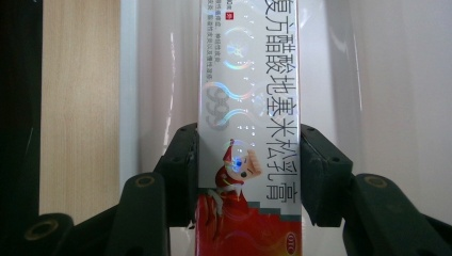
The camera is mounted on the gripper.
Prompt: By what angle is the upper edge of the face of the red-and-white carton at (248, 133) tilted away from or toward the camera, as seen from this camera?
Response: Away by 5 degrees.

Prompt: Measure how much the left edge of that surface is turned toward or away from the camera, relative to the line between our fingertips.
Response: Away by 3 degrees.

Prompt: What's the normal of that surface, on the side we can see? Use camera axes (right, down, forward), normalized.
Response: (-0.05, -0.12, -0.99)

